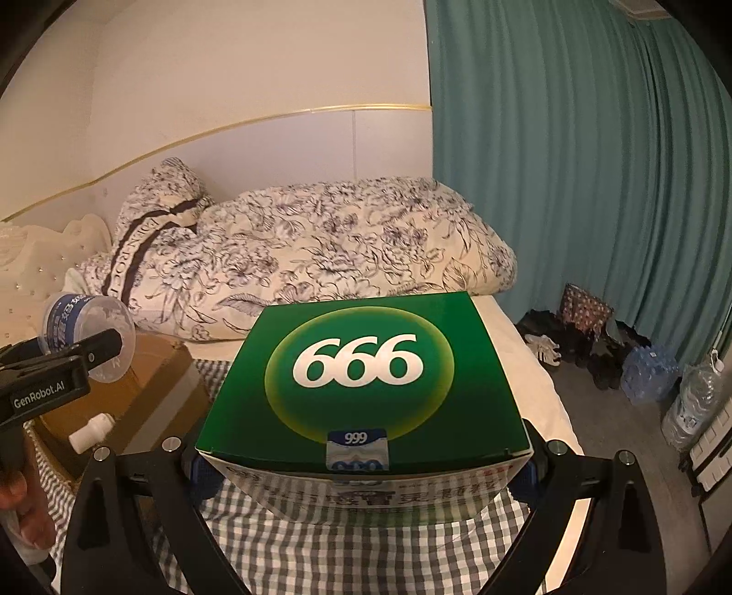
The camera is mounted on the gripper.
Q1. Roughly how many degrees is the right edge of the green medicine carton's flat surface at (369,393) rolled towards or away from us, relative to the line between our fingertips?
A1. 6° towards

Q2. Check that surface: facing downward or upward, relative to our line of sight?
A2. Up

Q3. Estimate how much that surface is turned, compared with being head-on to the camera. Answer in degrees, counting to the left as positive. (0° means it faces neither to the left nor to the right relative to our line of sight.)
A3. 7

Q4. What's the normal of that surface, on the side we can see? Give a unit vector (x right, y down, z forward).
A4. (-0.10, -0.82, -0.56)

